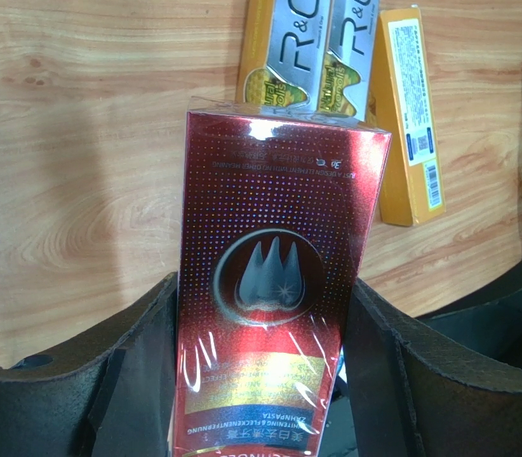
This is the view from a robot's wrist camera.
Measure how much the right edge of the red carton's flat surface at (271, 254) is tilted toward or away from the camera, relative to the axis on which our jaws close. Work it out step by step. Normal (right, down, forward): [0.10, 0.39, -0.92]
Line between the fingertips: [1.00, 0.01, -0.02]
Result: away by 7 degrees
